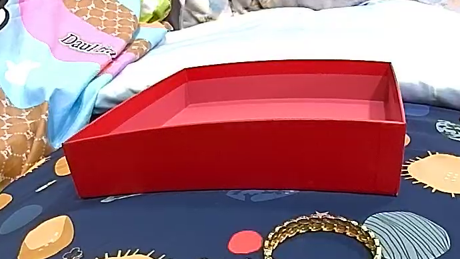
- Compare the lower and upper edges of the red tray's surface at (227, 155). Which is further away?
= Lower.
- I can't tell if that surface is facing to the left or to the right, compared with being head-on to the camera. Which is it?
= Left.
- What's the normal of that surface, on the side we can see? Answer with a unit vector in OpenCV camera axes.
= [-0.29, 0.35, -0.89]
